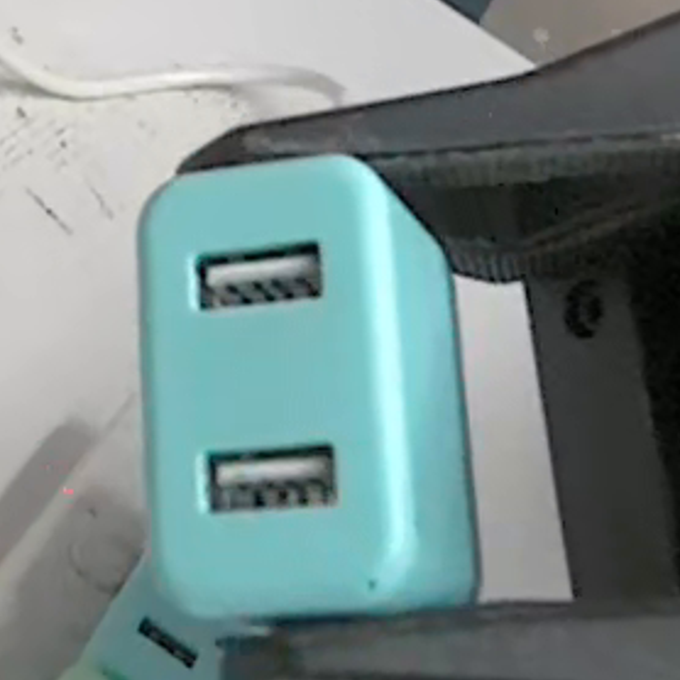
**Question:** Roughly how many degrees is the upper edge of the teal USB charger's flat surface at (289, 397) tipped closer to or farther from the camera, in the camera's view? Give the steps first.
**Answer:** Normal (right, down, forward): x=-0.14, y=-0.14, z=-0.98
Result: 6 deg farther from the camera

